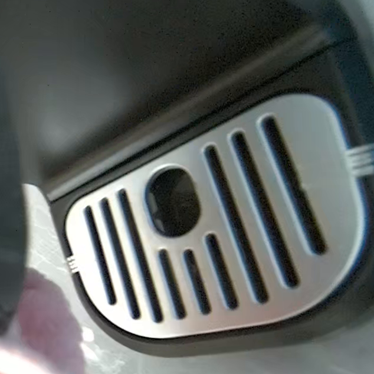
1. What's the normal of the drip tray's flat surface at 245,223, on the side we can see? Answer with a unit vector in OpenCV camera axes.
(-0.40, -0.05, -0.91)
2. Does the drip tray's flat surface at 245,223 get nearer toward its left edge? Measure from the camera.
No.
